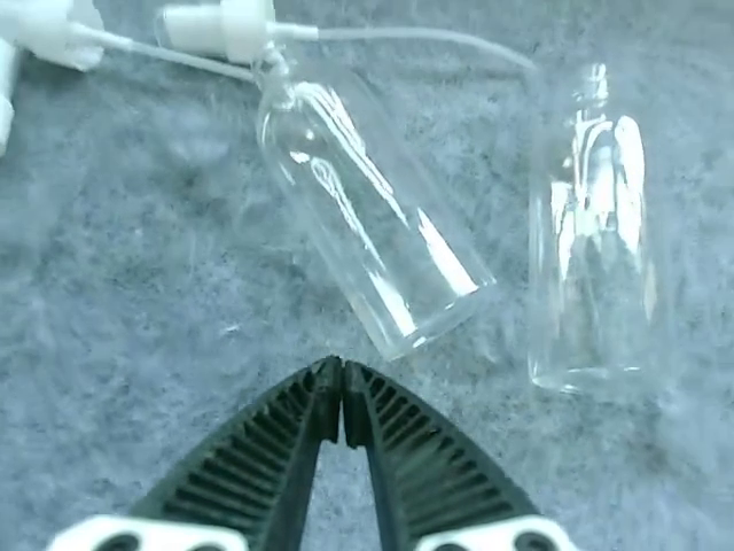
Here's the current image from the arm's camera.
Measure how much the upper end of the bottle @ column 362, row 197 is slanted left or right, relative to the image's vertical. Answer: left by 31°
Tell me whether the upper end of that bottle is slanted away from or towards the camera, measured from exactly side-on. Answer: away
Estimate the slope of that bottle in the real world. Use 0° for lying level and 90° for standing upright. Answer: 1°
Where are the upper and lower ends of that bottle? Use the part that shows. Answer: column 270, row 48 and column 444, row 332
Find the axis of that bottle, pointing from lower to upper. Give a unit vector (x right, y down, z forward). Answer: x=-0.50, y=-0.84, z=0.21
